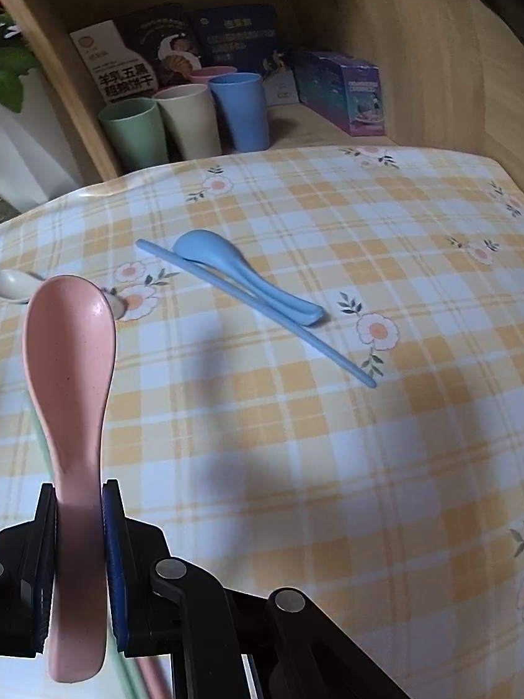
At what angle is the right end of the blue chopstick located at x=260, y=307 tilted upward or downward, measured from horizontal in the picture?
32° downward.

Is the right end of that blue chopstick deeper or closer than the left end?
Closer.

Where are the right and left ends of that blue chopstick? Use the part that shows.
x=375, y=387 and x=136, y=240

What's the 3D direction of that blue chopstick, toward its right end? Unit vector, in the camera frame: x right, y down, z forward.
x=0.75, y=0.51, z=-0.42

